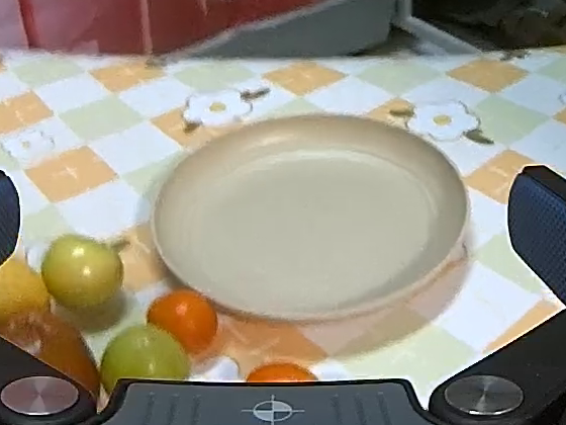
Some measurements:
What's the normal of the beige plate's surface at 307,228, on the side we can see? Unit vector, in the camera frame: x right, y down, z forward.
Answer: [-0.06, -0.74, -0.67]
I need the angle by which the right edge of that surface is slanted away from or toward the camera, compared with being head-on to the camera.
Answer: Toward by 3 degrees
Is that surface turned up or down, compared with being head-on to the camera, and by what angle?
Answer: Up by 47 degrees
